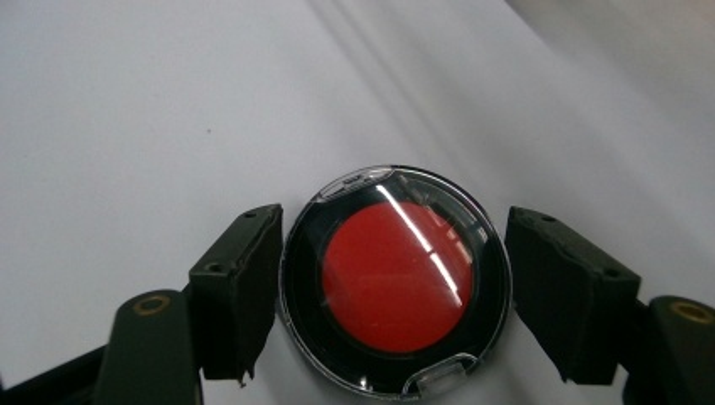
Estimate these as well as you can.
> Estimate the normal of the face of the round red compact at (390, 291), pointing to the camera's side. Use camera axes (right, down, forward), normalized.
(0.00, -0.28, -0.96)
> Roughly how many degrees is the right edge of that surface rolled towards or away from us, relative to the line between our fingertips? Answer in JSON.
{"direction": "towards", "degrees": 1}
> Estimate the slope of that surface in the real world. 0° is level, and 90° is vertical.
1 deg
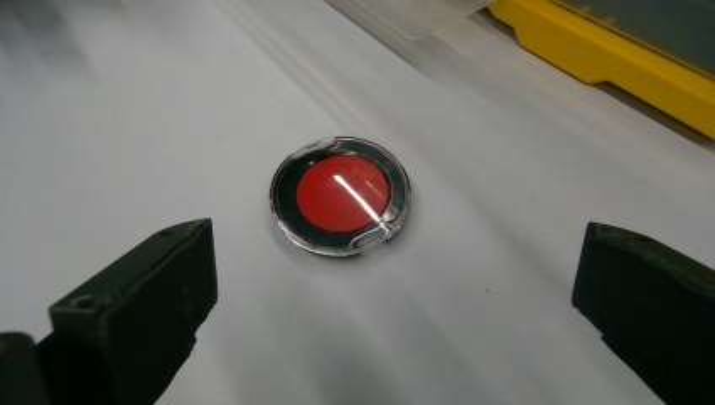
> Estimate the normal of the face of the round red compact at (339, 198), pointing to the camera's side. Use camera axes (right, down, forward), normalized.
(0.01, -0.51, -0.86)
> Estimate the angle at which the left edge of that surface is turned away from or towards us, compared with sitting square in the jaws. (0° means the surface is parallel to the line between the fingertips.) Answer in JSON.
{"direction": "none", "degrees": 0}
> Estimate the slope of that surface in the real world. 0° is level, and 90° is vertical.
2 deg
